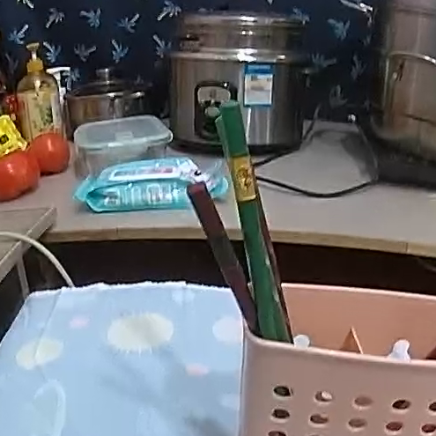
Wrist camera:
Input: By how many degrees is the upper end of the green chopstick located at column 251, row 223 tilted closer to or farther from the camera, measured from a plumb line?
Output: 0 degrees
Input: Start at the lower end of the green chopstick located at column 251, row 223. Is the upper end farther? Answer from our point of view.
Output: no
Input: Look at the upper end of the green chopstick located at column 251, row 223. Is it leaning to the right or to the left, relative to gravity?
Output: left
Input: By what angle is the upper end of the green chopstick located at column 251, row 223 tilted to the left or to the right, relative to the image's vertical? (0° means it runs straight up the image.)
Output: left by 12 degrees
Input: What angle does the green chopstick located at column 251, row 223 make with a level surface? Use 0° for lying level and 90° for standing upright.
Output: 78 degrees
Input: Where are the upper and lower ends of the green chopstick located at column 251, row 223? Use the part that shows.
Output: column 226, row 102 and column 275, row 345
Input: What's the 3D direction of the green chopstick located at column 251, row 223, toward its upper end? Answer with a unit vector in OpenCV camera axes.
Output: (-0.21, -0.90, -0.38)
